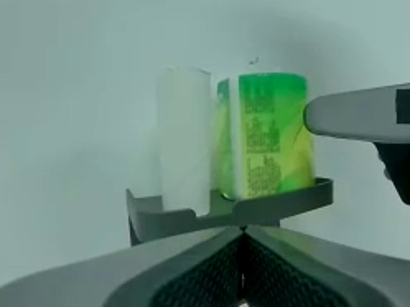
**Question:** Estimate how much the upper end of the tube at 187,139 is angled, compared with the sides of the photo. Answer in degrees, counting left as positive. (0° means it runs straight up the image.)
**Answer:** 1

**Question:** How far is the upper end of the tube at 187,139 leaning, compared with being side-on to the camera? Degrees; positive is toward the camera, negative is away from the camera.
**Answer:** 2

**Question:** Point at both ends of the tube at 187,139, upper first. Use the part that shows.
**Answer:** 186,66 and 190,214

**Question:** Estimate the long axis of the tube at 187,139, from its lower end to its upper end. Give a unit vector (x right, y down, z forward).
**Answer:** x=-0.03, y=-1.00, z=-0.09

